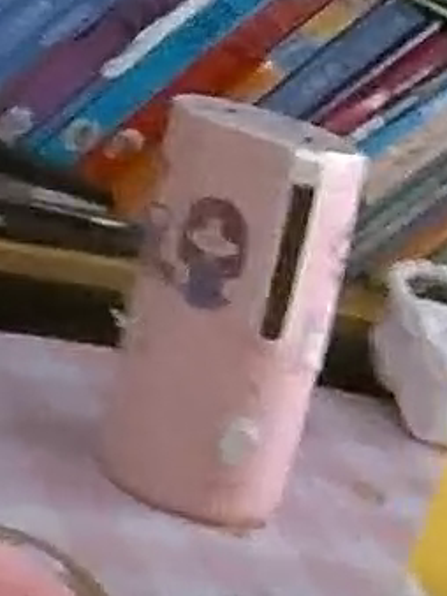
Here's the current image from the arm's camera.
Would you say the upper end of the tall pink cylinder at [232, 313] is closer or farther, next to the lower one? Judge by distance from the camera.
Closer.
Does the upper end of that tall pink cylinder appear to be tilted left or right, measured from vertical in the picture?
Right.
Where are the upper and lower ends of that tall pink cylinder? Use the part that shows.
[272, 111] and [183, 514]
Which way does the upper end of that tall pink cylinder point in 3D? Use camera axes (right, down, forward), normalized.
x=0.24, y=-0.94, z=-0.26
